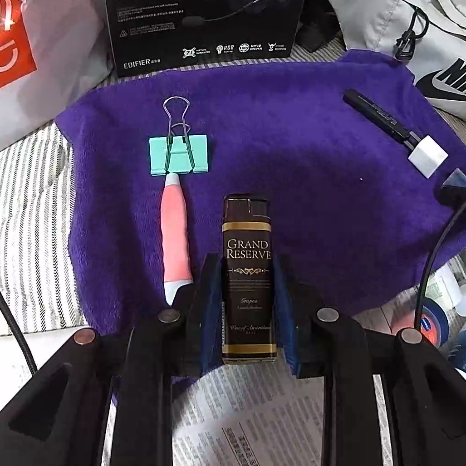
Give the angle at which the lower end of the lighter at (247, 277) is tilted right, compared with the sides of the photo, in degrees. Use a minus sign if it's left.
1
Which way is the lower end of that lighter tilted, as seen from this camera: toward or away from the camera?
toward the camera
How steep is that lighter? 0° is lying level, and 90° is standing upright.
4 deg
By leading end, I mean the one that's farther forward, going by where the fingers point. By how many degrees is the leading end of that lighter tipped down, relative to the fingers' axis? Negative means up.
-46
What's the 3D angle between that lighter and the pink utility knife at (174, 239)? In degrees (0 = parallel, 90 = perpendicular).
10 deg
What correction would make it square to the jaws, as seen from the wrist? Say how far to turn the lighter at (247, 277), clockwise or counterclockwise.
turn it 1 deg clockwise
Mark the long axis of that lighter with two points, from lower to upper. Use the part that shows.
(248, 360) and (245, 194)
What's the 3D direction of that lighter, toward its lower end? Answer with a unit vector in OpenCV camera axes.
x=0.00, y=0.94, z=-0.34
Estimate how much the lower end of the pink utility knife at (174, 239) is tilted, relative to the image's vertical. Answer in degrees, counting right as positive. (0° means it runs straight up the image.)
4
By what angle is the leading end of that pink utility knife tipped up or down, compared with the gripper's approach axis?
42 deg up
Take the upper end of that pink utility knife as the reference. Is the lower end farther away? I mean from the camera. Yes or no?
no
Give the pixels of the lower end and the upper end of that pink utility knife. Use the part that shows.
(180, 304) and (171, 173)
